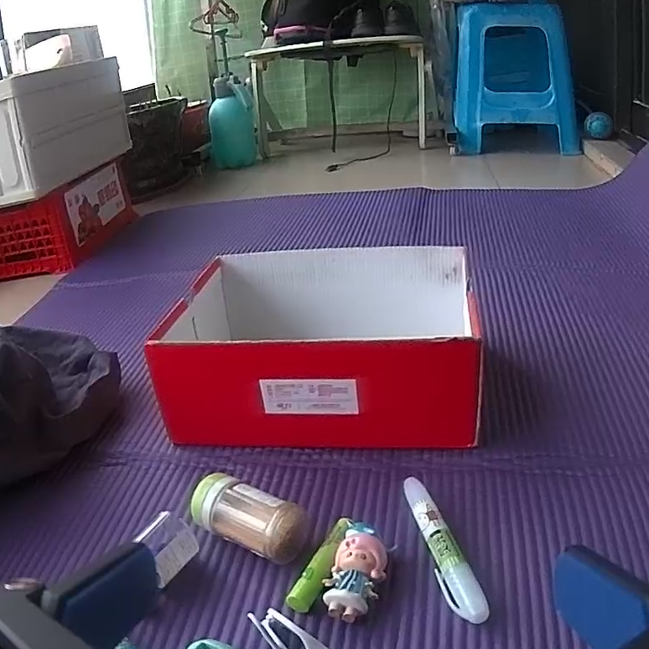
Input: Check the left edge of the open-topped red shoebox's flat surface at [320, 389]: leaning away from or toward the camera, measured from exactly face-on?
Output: away
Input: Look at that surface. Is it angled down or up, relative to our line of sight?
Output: down
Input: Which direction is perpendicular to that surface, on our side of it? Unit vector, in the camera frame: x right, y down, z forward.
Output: x=-0.15, y=0.50, z=-0.85
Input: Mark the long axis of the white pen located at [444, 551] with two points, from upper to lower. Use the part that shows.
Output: [409, 477] and [478, 625]
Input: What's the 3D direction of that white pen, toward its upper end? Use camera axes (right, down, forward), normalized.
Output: x=-0.19, y=-0.45, z=0.87
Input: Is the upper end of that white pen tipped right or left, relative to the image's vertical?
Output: left
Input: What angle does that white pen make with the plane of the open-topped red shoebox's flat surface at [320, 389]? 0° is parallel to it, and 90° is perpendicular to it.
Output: 70°
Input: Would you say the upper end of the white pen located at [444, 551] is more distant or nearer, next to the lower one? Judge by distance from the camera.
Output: more distant
